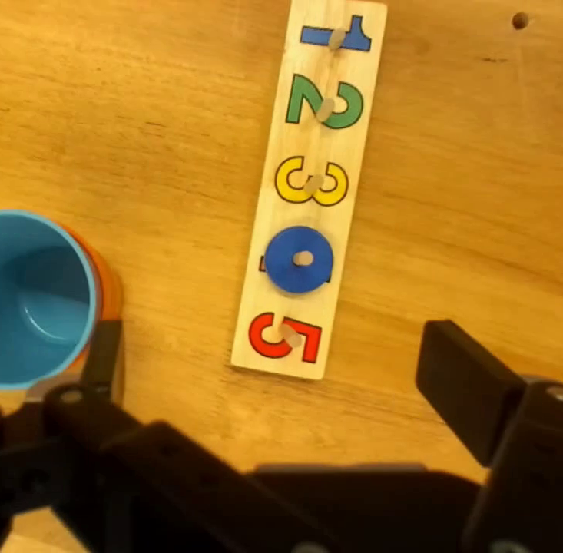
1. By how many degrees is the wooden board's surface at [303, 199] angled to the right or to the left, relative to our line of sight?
7° right
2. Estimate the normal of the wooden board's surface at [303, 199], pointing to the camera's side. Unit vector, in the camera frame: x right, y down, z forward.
x=0.09, y=0.01, z=-1.00
